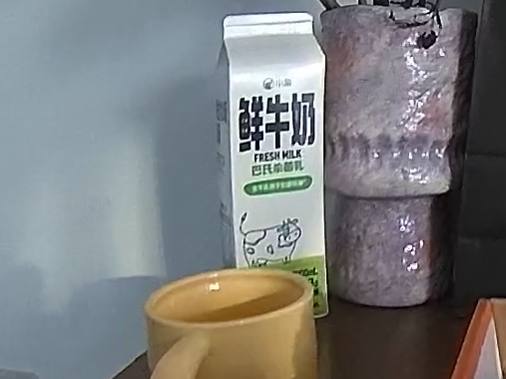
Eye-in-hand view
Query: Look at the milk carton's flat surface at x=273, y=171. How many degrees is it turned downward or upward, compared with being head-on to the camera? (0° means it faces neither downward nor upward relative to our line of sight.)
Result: Down by 7 deg.
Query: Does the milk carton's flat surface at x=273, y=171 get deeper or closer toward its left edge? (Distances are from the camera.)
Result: Closer.
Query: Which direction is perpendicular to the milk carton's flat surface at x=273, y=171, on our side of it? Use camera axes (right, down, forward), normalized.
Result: [0.21, 0.14, -0.97]
